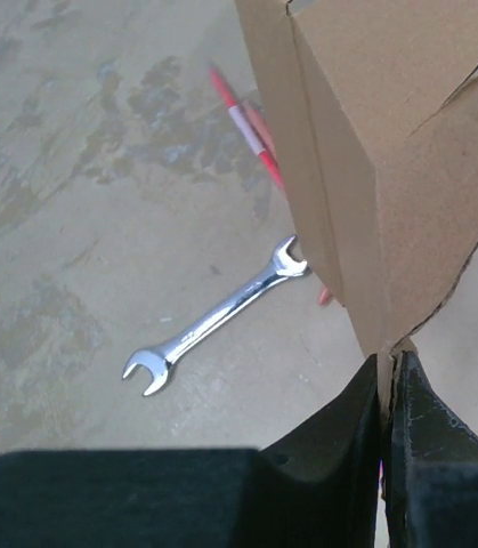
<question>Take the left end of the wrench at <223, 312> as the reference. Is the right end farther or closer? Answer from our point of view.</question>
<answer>Closer</answer>
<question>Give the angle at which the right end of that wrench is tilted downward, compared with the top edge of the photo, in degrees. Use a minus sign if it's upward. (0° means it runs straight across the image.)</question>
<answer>-37</answer>
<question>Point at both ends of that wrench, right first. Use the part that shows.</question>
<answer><306, 249> and <128, 384></answer>
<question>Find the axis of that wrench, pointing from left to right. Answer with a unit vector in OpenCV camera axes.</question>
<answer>[0.77, -0.61, -0.18]</answer>
